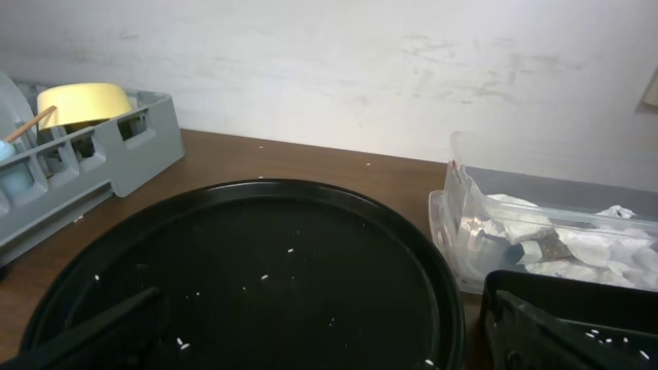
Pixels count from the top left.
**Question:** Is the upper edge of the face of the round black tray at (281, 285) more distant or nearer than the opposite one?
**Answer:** More distant.

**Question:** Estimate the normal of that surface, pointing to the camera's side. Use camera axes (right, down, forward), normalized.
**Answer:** [0.05, -0.87, -0.49]

